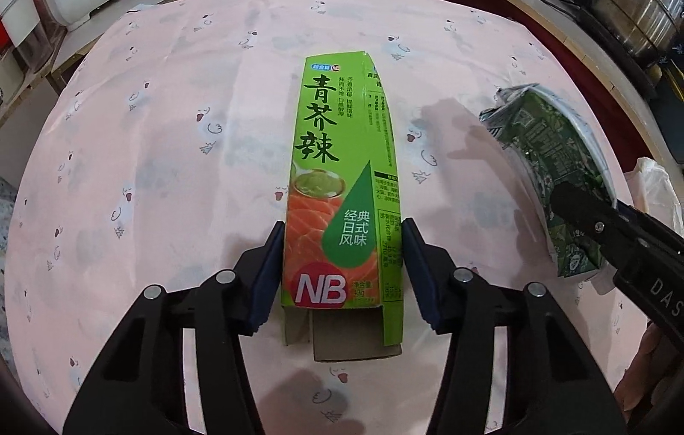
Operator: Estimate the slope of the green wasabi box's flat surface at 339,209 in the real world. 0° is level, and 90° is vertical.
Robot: 7°
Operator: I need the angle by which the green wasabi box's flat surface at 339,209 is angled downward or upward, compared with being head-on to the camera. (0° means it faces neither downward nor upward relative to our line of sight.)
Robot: 22° upward
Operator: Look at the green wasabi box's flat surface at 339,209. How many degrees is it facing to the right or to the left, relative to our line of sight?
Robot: 12° to the right
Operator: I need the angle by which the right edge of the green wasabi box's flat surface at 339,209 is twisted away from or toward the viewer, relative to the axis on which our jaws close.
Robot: 11° away from the viewer
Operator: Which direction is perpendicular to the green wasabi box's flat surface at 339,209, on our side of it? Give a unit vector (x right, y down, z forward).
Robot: (0.19, -0.35, -0.92)
